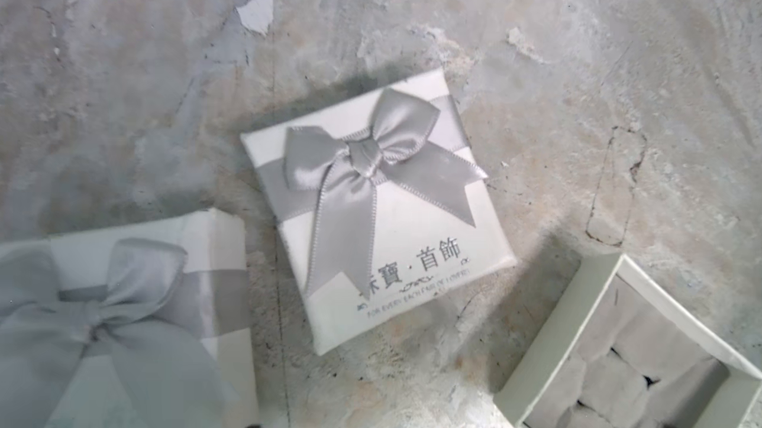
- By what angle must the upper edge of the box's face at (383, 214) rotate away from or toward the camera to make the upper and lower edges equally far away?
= turn it toward the camera by 4°
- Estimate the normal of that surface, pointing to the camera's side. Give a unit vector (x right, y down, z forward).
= x=-0.03, y=-0.08, z=-1.00
